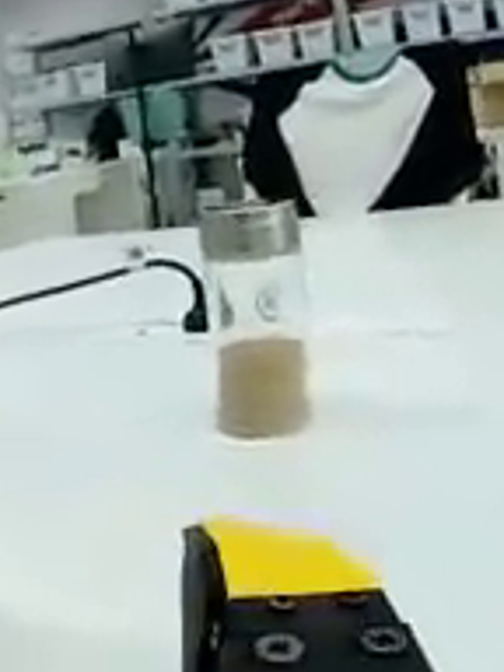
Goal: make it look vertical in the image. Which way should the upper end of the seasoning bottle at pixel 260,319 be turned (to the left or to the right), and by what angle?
turn it 6 degrees to the right
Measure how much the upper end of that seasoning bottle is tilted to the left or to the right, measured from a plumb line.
1 degree to the left
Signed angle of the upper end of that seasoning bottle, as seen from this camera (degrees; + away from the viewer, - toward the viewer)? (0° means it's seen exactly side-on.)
-17
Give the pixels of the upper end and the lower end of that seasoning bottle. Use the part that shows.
246,204 and 270,435
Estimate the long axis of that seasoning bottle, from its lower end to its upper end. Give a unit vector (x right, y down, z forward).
(-0.11, -0.95, -0.30)
